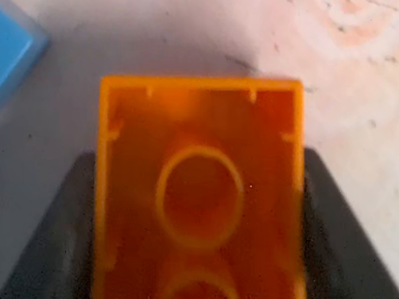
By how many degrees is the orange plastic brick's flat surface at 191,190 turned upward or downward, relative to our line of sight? 14° downward
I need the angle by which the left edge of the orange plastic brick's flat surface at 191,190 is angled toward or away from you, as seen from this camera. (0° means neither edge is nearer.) 4° toward me
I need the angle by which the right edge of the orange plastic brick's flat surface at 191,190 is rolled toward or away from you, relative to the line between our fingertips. 5° away from me
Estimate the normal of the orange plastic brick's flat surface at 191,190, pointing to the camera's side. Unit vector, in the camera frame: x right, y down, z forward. [0.09, 0.19, -0.98]
